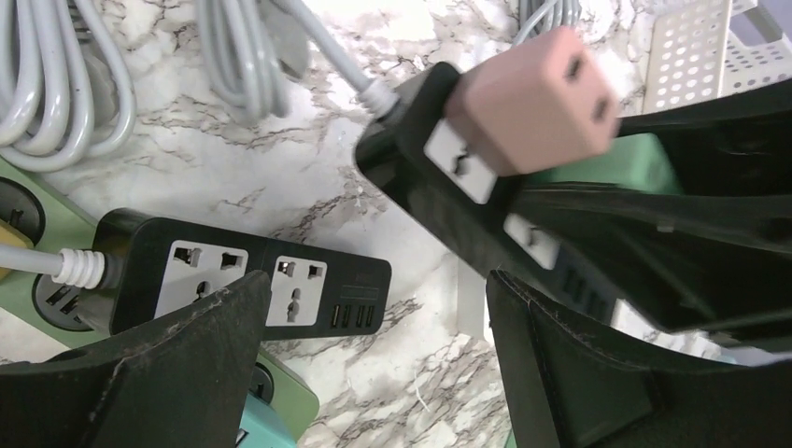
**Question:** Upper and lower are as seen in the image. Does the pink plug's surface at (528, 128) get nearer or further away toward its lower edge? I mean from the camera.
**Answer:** Further away.

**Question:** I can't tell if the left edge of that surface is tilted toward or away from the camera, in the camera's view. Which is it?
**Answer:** Away.

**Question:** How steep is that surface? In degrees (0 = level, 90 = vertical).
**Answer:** 83°.

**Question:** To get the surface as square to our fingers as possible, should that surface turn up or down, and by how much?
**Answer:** Turn it 14° up.

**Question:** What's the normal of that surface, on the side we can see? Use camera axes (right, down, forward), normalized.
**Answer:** x=-0.44, y=0.80, z=-0.41

